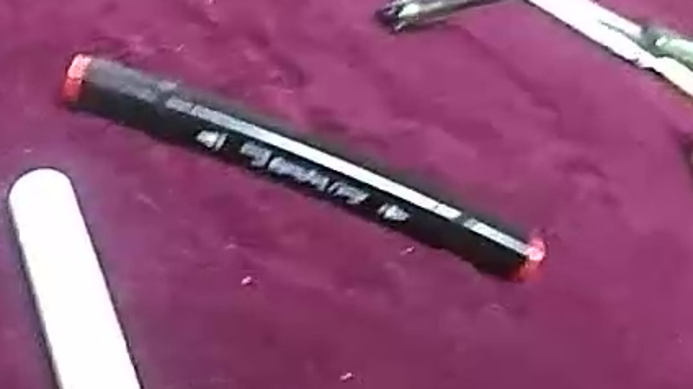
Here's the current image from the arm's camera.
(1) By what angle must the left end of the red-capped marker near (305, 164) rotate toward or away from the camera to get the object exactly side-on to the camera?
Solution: turn it 6 degrees away from the camera
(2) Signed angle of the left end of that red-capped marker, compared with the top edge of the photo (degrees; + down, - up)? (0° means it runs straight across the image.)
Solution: -23
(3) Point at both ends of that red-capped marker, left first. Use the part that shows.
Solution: (65, 75) and (536, 272)
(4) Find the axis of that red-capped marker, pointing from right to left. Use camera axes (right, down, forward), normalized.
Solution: (-0.91, -0.38, -0.15)
